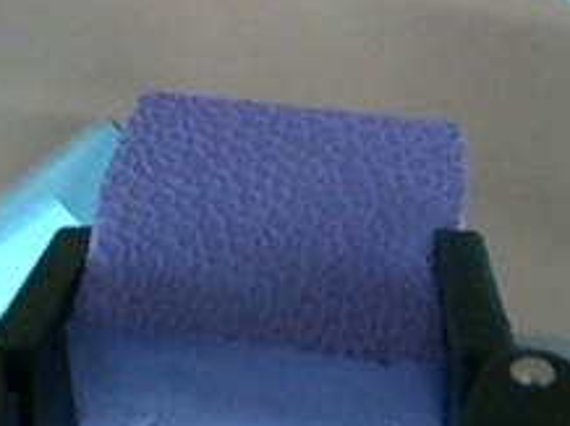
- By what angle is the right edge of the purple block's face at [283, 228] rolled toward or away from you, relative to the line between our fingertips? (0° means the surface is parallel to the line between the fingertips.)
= 5 degrees away
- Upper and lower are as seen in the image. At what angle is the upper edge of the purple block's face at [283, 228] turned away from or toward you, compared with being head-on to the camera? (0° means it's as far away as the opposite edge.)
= 49 degrees away
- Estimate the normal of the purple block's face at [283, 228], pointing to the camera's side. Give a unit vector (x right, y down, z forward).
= (0.05, -0.76, -0.65)
